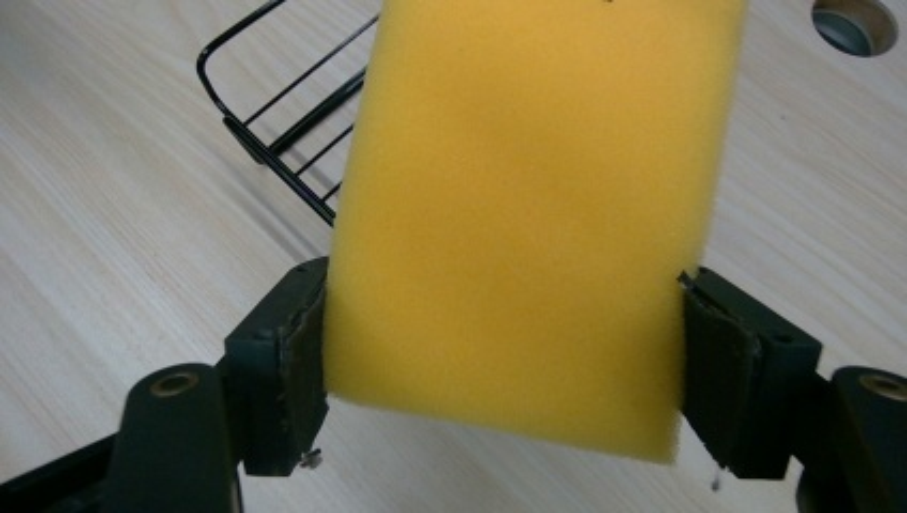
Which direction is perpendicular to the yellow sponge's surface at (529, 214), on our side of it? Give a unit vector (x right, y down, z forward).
x=-0.01, y=-0.03, z=-1.00

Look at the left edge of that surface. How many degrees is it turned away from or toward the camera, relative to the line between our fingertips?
Away by 1 deg

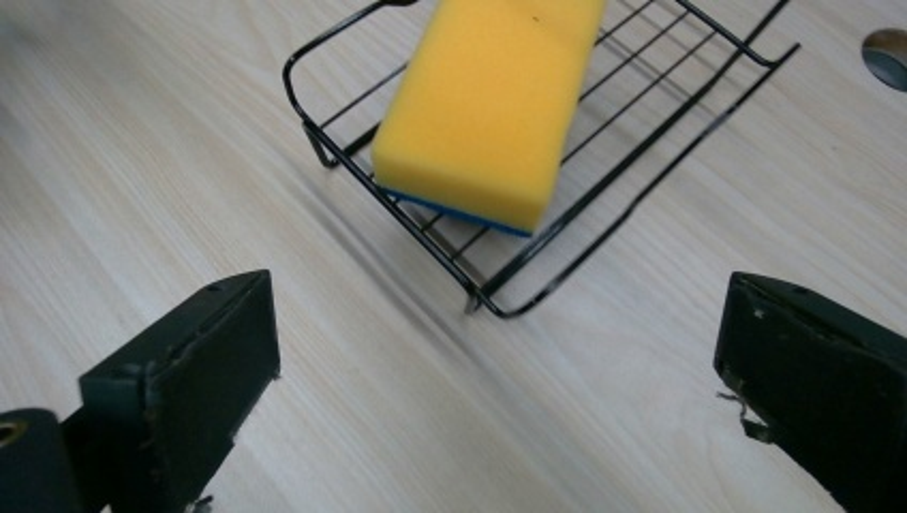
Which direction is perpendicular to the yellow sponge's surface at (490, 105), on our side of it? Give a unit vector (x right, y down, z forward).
x=0.02, y=-0.34, z=-0.94

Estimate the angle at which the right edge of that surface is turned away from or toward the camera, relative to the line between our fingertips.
Away by 1 deg

